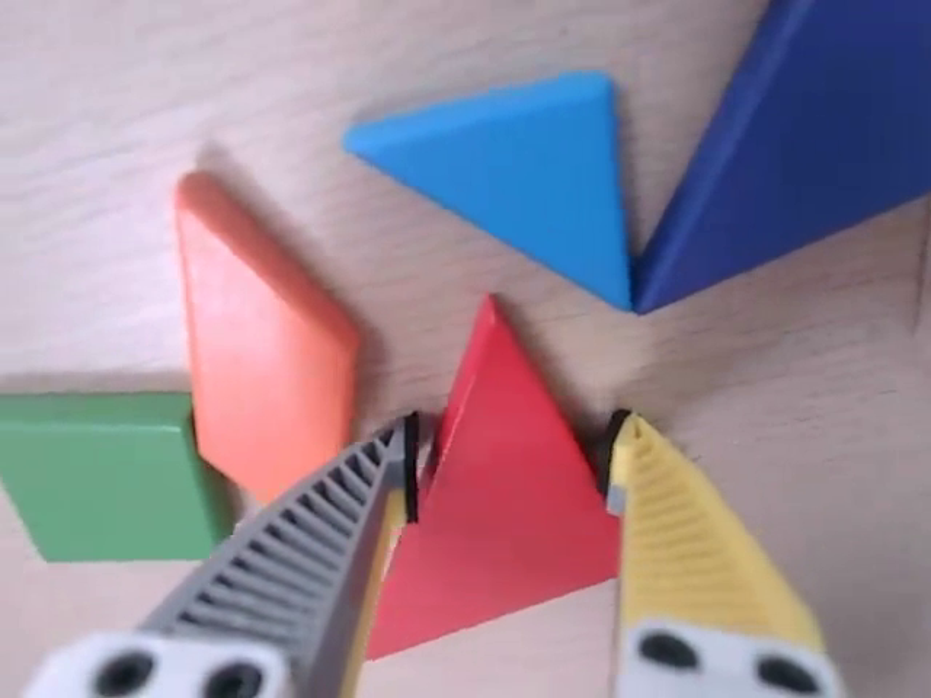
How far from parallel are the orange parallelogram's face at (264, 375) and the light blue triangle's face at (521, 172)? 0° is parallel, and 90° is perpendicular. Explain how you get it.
Normal (right, down, forward): [0.04, 0.59, -0.81]
Other normal: [0.05, 0.60, -0.80]
Result: 1 deg.
